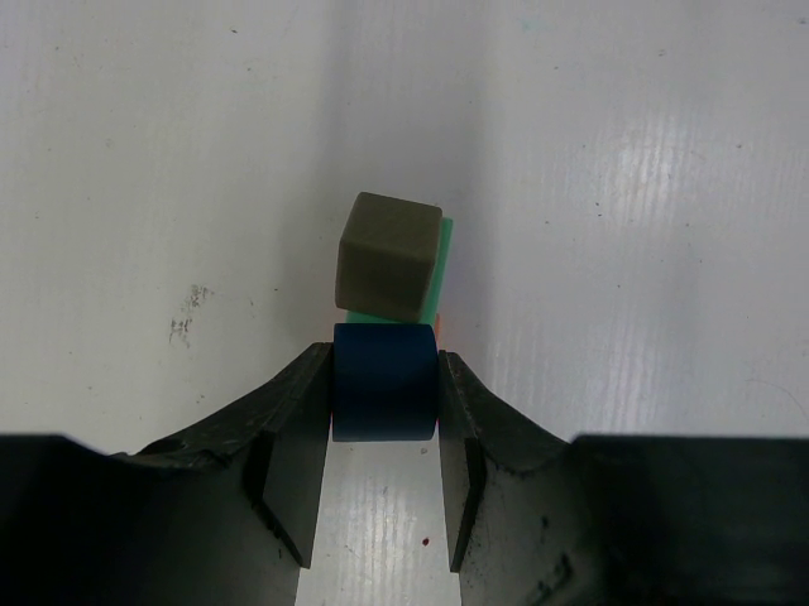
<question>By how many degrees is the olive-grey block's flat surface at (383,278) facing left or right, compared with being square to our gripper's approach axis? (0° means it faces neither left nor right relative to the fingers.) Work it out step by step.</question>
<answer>Normal (right, down, forward): (-0.13, 0.60, -0.79)
Fingers: (0.01, -0.77, 0.64)
Result: 7° left</answer>
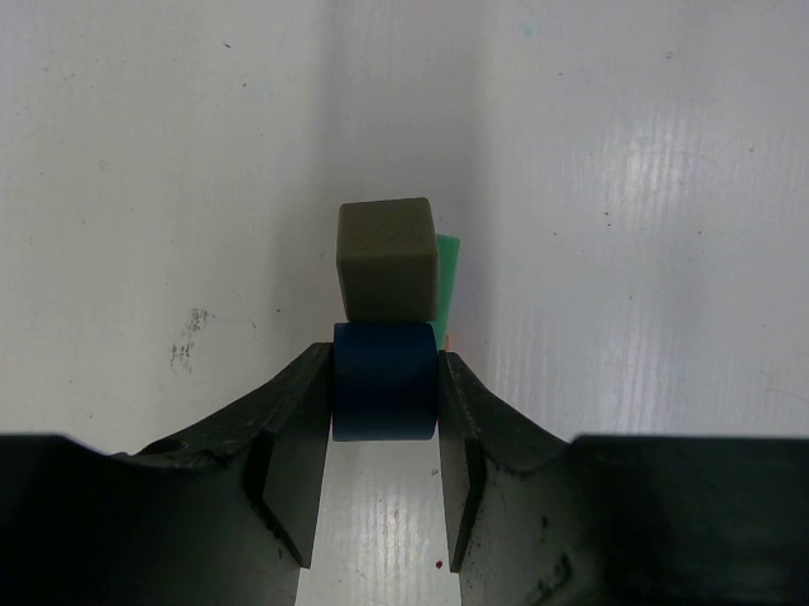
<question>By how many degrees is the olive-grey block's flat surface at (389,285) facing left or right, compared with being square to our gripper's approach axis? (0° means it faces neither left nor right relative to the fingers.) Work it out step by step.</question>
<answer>Normal (right, down, forward): (0.03, 0.65, -0.76)
Fingers: (0.01, -0.77, 0.64)
Result: 3° right</answer>
